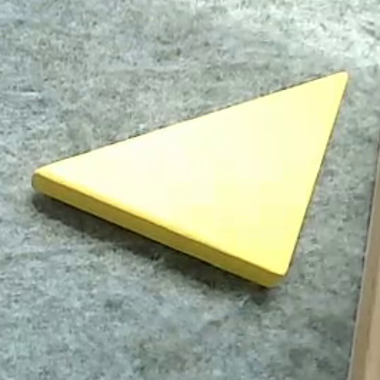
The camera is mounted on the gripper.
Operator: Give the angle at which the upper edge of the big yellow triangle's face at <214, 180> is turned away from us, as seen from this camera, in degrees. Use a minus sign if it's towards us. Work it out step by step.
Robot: Normal (right, down, forward): (0.27, -0.49, -0.83)
Result: 32
